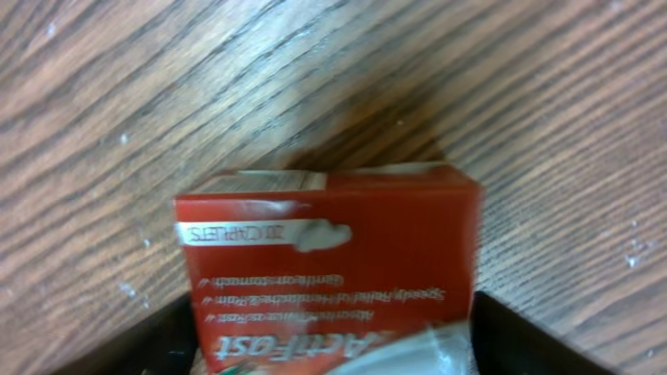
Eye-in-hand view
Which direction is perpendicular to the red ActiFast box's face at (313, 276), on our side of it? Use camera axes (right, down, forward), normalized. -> [-0.05, 0.27, -0.96]
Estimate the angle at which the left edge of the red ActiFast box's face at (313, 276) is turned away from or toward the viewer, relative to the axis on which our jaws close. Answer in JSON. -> {"direction": "away", "degrees": 3}
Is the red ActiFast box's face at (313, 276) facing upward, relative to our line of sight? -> no
